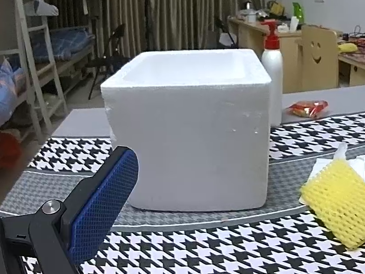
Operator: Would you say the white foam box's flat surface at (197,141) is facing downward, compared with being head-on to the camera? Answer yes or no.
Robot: Yes.
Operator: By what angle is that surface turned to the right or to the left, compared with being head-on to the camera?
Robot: To the left by 4°.
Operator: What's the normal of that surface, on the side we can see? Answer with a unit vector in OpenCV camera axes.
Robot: [-0.12, 0.48, -0.87]
